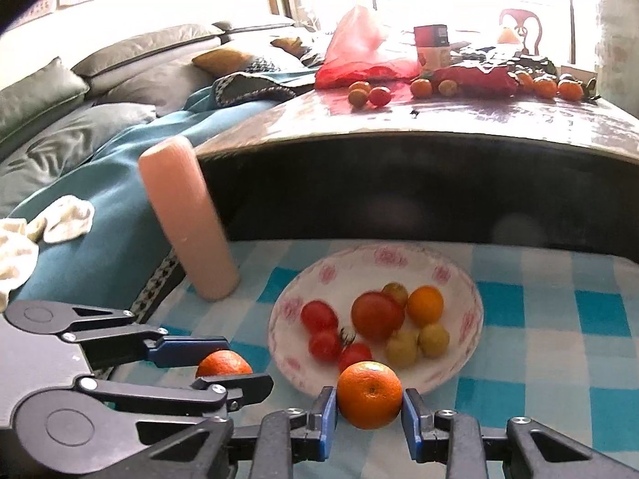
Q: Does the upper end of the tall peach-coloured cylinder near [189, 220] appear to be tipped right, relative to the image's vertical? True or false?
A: false
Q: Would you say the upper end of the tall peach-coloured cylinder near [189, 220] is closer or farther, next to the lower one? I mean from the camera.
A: closer
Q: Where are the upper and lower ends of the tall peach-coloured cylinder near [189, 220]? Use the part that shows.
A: [158, 143] and [225, 296]
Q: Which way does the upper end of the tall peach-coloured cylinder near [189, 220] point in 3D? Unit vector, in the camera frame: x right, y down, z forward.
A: [-0.20, -0.83, -0.53]
